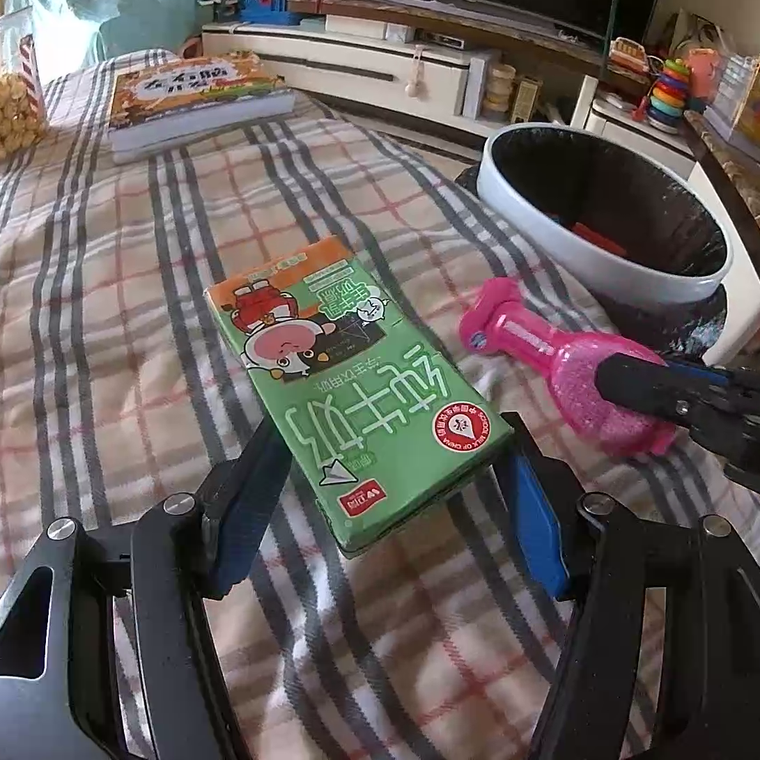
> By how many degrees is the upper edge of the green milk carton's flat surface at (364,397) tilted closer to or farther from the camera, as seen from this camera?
28° farther
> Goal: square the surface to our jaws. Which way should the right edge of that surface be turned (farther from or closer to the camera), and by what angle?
turn it 3° closer to the camera
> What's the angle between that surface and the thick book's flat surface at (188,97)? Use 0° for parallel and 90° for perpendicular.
4°
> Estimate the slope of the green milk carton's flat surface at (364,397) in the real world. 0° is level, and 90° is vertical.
1°
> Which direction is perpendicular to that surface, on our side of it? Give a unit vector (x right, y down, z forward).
(0.05, -0.50, -0.86)
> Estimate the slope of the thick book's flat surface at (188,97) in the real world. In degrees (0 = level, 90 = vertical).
3°
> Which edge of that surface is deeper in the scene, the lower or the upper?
upper
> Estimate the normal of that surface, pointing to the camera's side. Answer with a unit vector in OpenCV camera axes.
(0.13, -0.52, -0.84)
